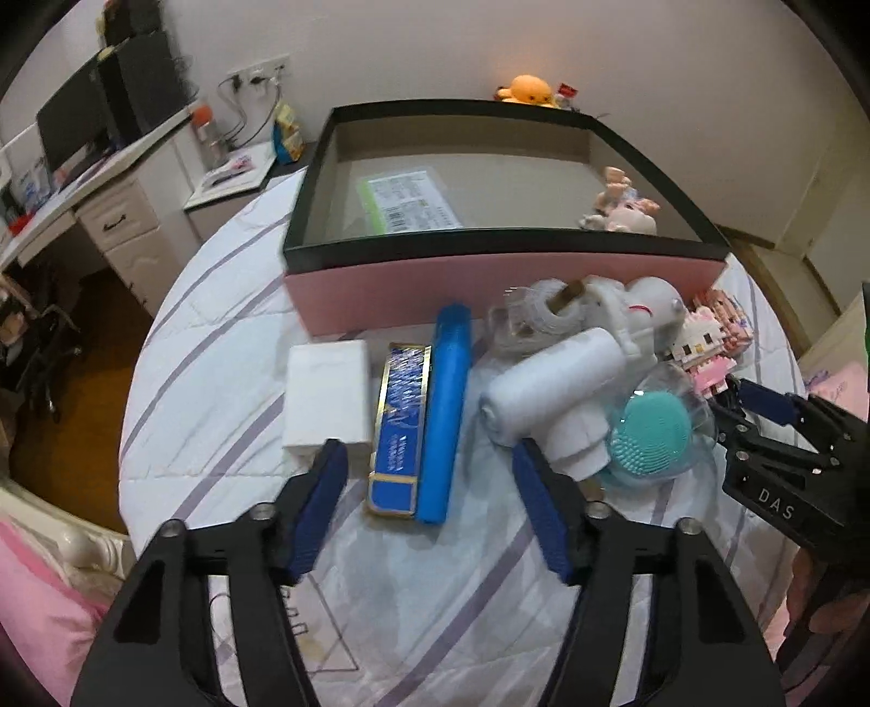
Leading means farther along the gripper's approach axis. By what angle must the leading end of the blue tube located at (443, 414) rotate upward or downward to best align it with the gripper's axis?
Turn it 47 degrees downward.

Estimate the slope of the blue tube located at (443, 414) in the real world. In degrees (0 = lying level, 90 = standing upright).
3 degrees.

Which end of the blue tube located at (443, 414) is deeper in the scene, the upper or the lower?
The upper end.

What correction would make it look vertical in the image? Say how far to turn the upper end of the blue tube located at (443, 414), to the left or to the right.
Turn it 7 degrees to the left.

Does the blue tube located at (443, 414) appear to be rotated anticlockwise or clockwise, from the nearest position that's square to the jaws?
Clockwise.

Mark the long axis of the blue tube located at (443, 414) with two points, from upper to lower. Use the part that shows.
(456, 304) and (429, 523)

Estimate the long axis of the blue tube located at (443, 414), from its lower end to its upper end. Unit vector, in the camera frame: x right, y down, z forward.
(0.13, -0.87, 0.48)

